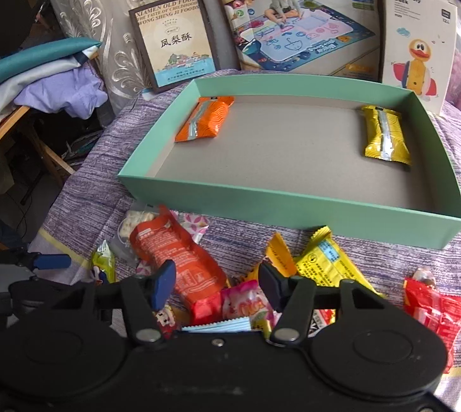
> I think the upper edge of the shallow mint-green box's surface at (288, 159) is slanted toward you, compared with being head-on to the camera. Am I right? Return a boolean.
false
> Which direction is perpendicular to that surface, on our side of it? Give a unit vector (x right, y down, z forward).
x=-0.21, y=-0.55, z=-0.81
